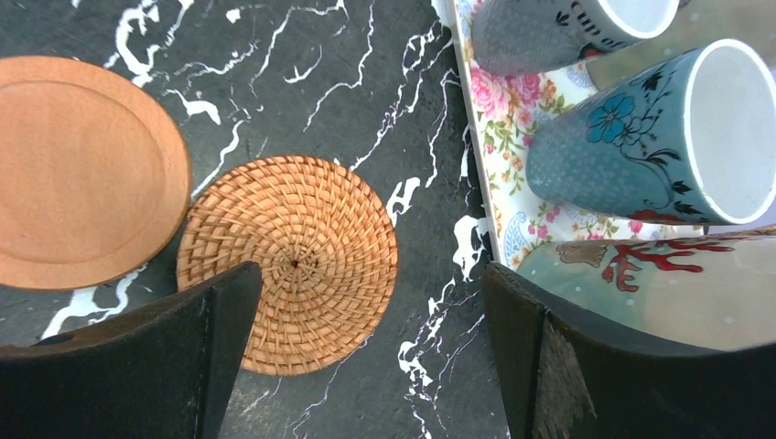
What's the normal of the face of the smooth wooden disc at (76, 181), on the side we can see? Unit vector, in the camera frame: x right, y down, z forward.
[0.41, -0.01, -0.91]
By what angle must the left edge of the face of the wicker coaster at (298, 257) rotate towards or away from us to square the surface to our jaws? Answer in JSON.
{"turn": "away", "degrees": 26}
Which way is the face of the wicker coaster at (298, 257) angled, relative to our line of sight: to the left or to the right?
right
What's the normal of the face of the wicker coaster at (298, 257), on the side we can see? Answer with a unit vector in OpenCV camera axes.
[0.44, -0.01, -0.90]
